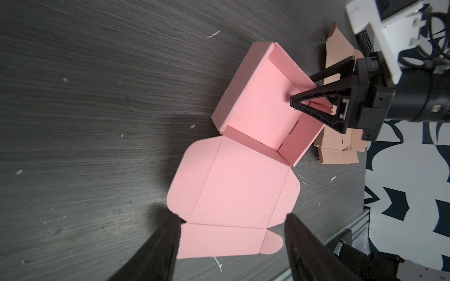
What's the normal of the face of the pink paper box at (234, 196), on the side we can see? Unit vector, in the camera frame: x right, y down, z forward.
x=0.41, y=0.20, z=-0.89
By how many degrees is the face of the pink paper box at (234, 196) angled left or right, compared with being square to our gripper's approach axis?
Right by 27 deg
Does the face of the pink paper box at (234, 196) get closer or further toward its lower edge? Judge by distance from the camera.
Further
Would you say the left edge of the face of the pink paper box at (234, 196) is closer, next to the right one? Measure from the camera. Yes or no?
Yes
